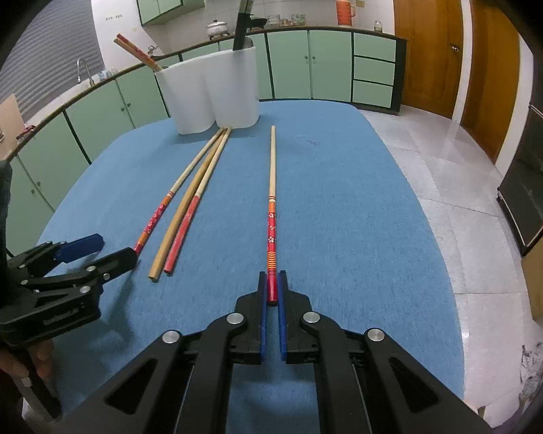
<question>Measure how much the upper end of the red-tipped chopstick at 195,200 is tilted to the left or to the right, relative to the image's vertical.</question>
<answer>24 degrees right</answer>
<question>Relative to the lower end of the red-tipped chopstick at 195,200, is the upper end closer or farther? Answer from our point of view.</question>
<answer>Farther</answer>
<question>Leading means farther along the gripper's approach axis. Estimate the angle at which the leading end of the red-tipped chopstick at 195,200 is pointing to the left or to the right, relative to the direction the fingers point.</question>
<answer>5 degrees right</answer>
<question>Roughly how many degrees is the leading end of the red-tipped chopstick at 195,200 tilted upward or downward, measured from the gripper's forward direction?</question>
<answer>36 degrees up</answer>
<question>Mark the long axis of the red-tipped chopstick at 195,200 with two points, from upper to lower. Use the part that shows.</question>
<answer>232,128 and 166,274</answer>
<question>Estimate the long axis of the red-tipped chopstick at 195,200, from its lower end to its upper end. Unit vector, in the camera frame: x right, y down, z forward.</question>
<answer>x=0.08, y=-0.75, z=0.66</answer>
